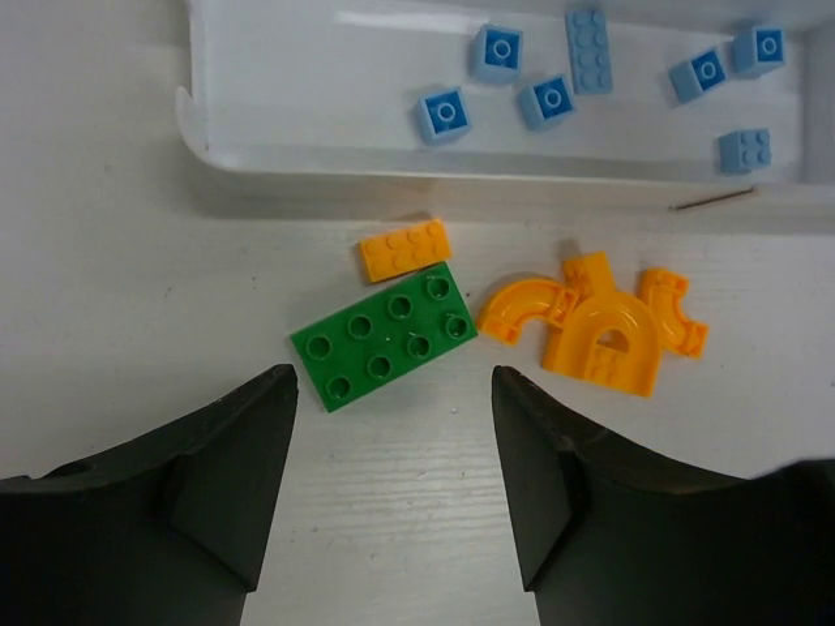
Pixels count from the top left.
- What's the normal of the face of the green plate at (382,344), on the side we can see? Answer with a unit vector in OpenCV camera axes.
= [0.22, 0.04, -0.98]
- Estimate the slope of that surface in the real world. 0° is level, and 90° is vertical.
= 1°
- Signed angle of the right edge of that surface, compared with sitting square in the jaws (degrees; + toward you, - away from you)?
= -13
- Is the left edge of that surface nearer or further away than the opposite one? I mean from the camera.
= nearer
